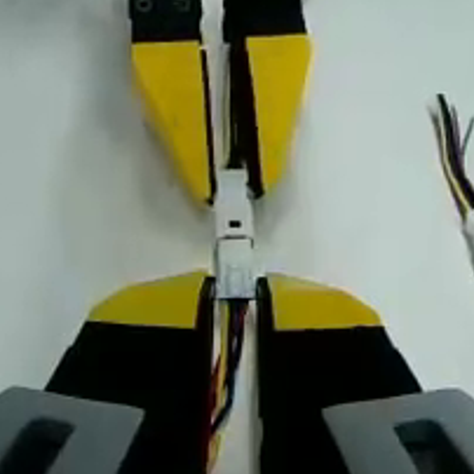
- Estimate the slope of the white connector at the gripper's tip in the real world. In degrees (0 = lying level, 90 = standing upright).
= 1°
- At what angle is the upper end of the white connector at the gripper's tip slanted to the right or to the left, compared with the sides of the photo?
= left by 2°
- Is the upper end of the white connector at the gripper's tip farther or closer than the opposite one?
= farther
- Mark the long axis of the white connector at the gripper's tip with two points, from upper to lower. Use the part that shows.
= (231, 169) and (236, 299)
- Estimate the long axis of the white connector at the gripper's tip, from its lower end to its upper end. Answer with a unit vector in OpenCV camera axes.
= x=-0.04, y=-0.79, z=0.61
